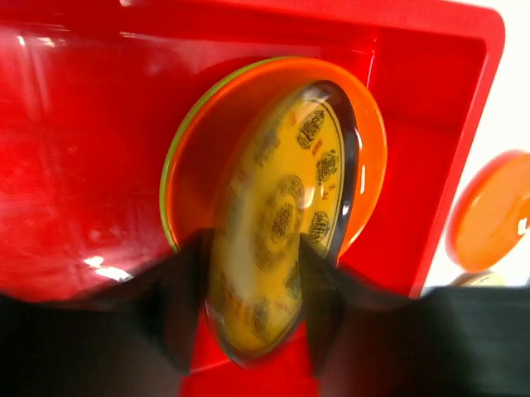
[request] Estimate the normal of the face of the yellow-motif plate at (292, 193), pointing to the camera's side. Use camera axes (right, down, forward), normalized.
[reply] [0.74, 0.17, -0.65]
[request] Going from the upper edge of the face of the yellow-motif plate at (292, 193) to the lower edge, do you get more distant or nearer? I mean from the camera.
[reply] More distant.
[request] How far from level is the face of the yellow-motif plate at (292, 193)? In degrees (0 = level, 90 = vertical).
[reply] 24°.
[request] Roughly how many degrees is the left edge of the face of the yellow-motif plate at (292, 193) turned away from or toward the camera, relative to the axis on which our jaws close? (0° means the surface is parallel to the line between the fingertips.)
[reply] Toward by 48°.
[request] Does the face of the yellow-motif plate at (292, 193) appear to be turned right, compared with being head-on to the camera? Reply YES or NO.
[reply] YES
